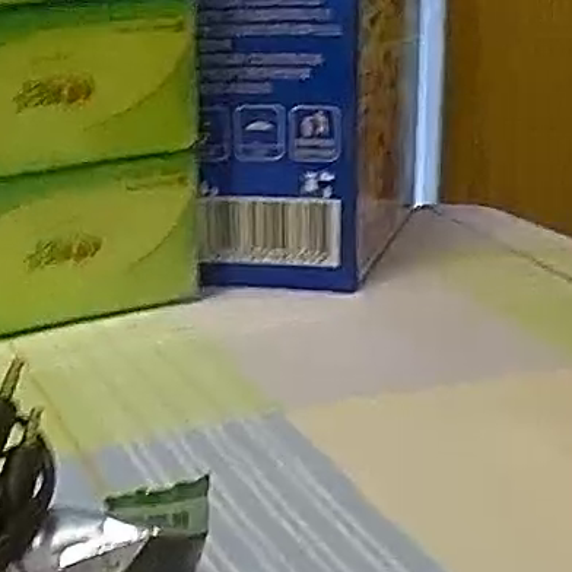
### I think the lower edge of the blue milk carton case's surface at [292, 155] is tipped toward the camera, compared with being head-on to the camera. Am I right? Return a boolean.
False

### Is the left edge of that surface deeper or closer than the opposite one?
Deeper.

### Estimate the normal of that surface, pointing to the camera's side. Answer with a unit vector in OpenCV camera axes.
[-0.18, 0.27, -0.94]

